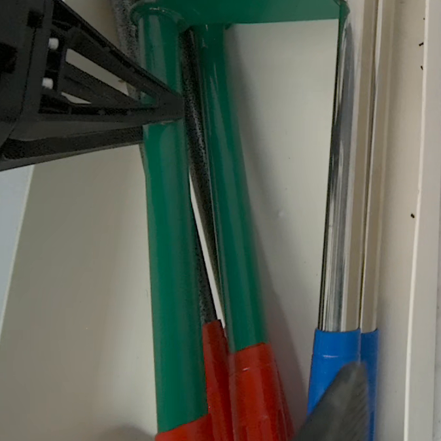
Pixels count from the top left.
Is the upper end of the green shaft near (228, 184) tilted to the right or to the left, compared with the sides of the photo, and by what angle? 8° left
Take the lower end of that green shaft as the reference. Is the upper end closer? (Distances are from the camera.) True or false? false
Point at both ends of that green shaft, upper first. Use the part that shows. (207, 24) and (250, 346)
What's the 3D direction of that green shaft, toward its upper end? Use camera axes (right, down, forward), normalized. (-0.15, -0.95, 0.27)
